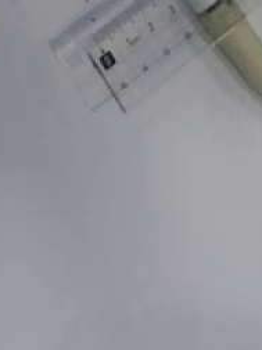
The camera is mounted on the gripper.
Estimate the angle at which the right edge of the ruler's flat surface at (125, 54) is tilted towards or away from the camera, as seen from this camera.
30° away.
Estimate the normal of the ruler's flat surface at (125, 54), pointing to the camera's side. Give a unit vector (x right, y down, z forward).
(0.51, -0.03, -0.86)
